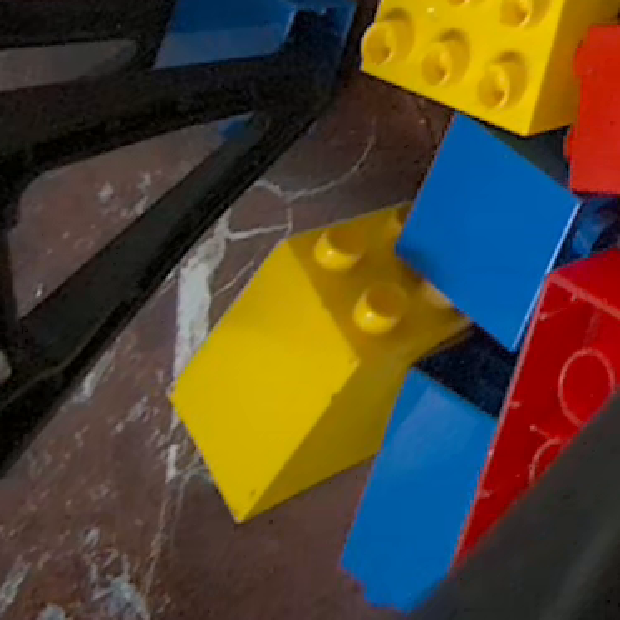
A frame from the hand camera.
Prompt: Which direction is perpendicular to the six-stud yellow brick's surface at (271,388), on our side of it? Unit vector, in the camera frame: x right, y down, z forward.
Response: (-0.75, 0.17, -0.64)

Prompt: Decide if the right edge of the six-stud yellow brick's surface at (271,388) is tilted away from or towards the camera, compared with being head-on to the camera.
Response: Towards the camera

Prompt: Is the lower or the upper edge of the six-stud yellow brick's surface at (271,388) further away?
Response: The lower edge

